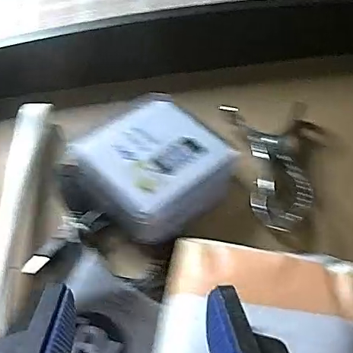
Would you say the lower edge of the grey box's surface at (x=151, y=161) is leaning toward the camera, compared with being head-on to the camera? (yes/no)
Yes
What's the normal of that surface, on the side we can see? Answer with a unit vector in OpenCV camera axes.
x=0.04, y=-0.63, z=-0.78
